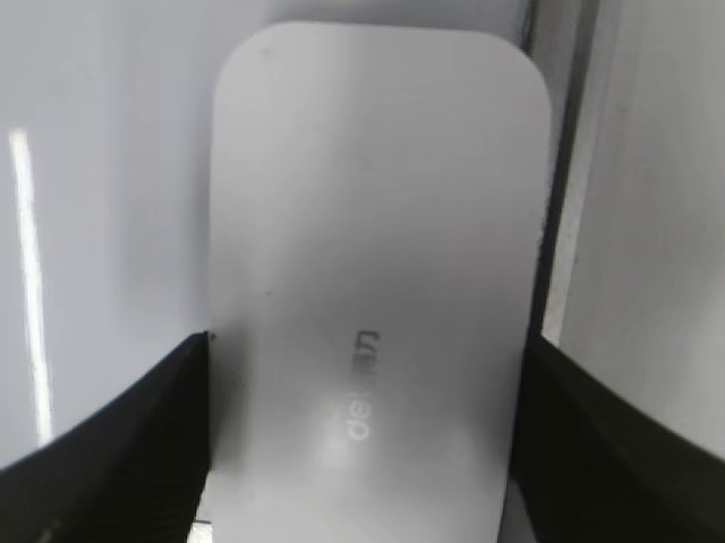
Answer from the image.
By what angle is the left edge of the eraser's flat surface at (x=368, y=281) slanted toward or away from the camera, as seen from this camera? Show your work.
Normal (right, down, forward): x=-0.05, y=0.20, z=-0.98
Result: 2° away
